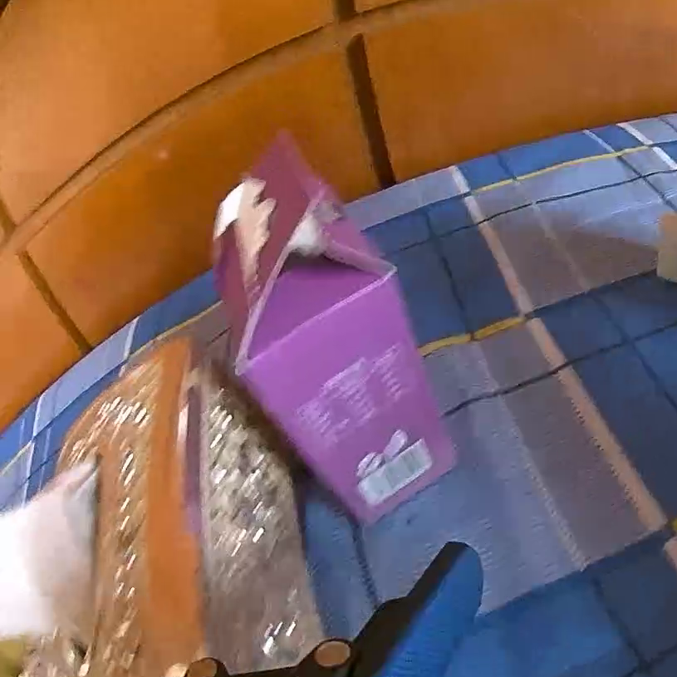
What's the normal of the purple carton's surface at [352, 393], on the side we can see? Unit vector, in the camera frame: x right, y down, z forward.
(0.33, 0.52, -0.79)
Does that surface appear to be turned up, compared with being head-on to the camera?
no
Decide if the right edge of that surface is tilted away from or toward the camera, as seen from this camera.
away
